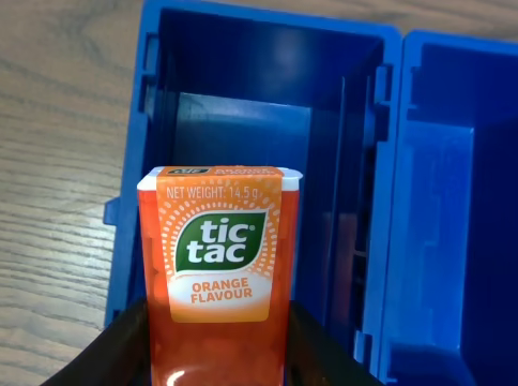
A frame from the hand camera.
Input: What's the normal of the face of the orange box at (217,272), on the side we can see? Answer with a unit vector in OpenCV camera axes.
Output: (0.14, 0.17, -0.97)
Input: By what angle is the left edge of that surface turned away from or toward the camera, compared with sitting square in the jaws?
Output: toward by 4 deg
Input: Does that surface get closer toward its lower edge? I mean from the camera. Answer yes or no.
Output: no
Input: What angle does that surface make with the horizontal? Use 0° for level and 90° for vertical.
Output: 14 deg
